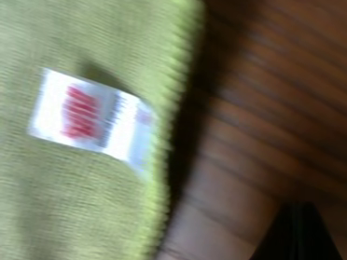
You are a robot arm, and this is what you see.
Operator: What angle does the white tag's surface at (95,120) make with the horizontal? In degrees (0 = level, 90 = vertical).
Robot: 1°.
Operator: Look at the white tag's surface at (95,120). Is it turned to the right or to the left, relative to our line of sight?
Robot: To the left.
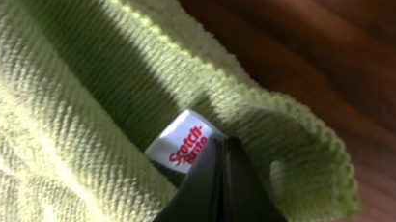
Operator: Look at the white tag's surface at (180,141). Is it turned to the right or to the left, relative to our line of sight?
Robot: To the left.
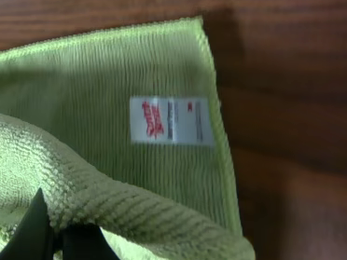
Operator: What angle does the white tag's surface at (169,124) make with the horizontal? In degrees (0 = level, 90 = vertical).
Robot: 5°.
